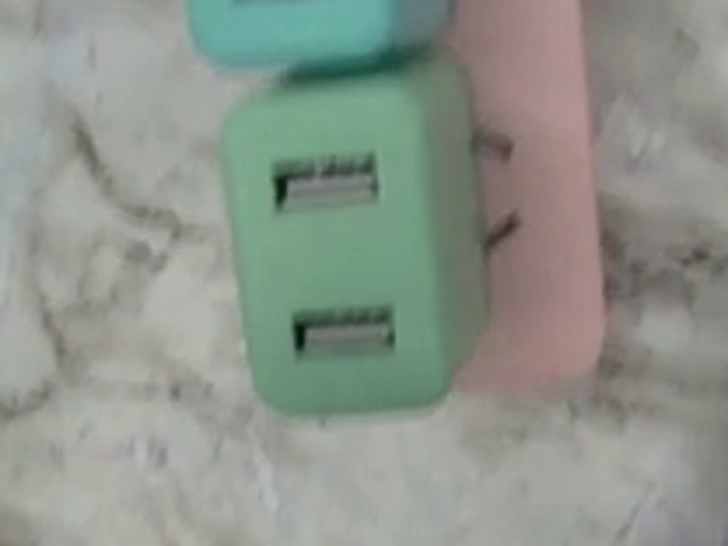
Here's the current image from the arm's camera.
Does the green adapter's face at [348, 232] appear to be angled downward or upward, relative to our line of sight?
Down.
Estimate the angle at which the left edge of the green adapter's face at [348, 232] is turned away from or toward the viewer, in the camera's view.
12° away.
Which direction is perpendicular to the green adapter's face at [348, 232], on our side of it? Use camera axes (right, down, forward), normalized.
(-0.19, 0.20, -0.96)
